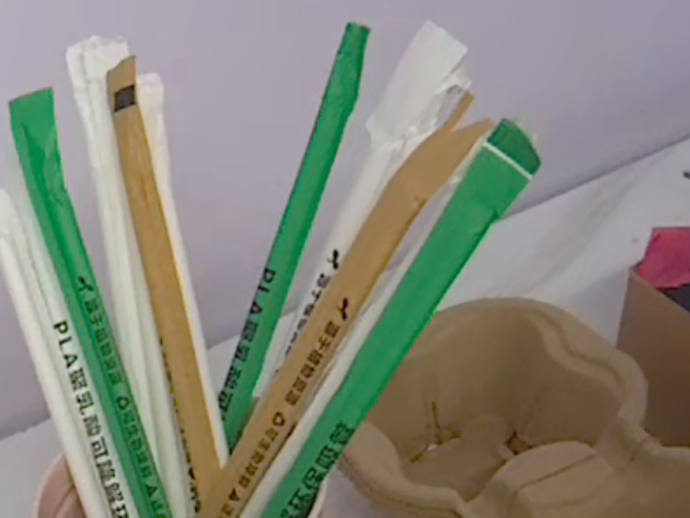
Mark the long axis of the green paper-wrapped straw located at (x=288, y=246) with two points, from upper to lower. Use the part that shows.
(x=365, y=25) and (x=220, y=440)
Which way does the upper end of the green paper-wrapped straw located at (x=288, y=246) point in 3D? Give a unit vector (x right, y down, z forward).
(0.33, -0.92, -0.21)
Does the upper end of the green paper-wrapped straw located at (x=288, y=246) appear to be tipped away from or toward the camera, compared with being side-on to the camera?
Toward
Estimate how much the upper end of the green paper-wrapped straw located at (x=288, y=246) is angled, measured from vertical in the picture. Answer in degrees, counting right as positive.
19
